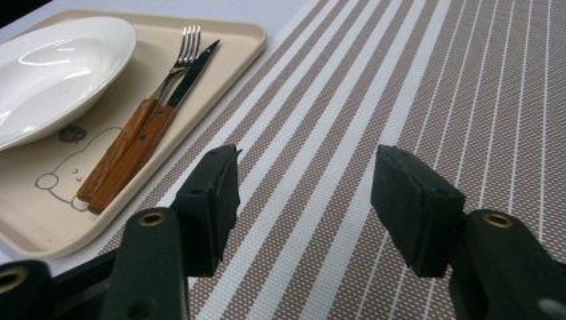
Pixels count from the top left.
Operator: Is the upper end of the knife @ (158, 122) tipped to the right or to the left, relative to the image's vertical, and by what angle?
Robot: 36° right
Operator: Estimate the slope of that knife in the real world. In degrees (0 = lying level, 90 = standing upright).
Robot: 3°
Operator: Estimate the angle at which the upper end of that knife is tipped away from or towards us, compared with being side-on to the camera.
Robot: 37° away
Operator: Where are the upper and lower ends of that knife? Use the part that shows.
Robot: (218, 39) and (94, 213)
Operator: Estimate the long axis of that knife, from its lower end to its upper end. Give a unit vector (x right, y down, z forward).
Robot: (0.24, -0.77, 0.60)
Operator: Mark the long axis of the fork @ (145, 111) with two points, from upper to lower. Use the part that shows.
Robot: (205, 31) and (80, 199)
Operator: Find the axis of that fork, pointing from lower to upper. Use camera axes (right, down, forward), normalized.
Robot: (0.19, -0.76, 0.62)
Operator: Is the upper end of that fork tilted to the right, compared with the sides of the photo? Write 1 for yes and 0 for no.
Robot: 1
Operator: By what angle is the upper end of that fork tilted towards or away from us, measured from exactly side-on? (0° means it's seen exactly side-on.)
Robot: 40° away
